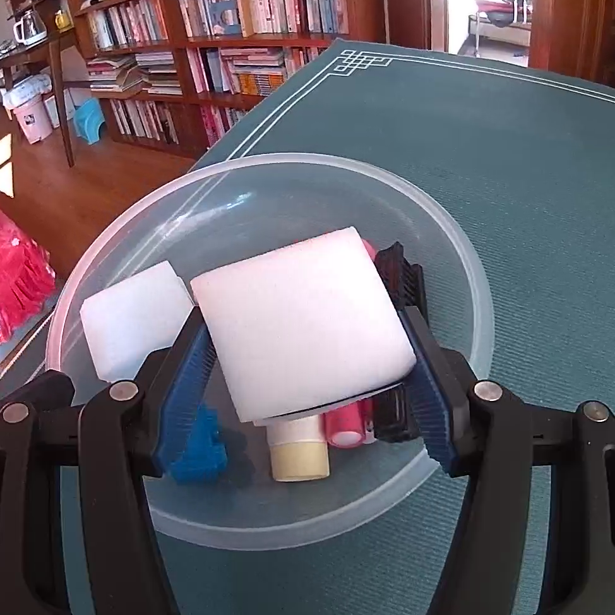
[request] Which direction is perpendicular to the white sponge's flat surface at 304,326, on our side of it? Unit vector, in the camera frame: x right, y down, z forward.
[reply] x=-0.12, y=-0.35, z=-0.93
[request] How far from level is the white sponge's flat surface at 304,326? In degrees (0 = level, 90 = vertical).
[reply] 13 deg
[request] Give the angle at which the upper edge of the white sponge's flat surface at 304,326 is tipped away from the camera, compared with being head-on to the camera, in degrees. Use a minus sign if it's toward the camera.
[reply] 18
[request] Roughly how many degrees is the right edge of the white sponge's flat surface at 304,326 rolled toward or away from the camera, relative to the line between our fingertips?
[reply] 8 deg toward
